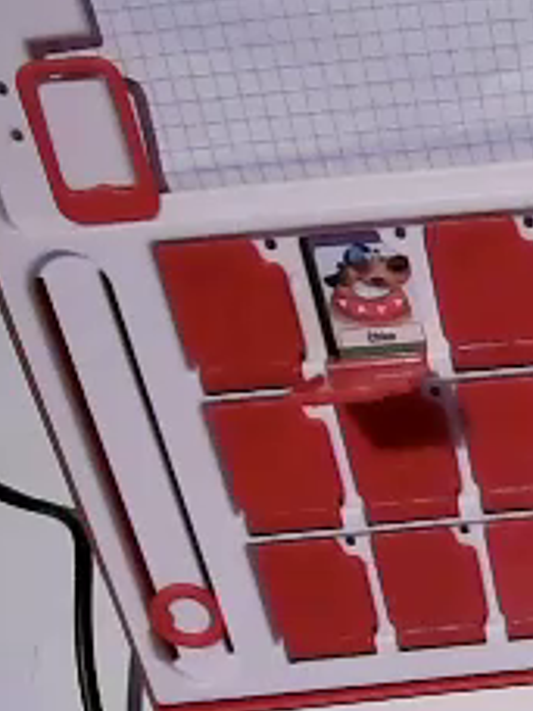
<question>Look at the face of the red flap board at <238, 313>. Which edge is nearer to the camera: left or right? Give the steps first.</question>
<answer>Normal (right, down, forward): [-0.29, 0.24, -0.93]
Result: the right edge</answer>
